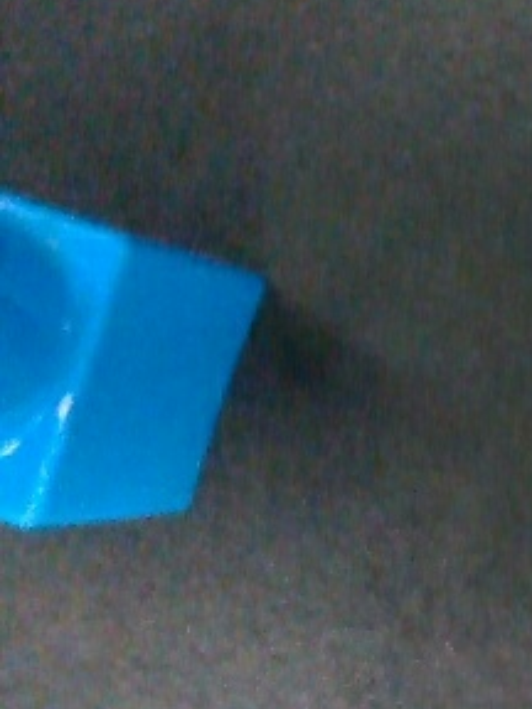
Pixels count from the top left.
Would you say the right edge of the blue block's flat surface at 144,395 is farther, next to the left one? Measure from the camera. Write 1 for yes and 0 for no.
1

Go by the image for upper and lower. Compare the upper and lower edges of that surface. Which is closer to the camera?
upper

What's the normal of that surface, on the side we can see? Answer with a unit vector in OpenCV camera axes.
[0.88, 0.29, -0.36]

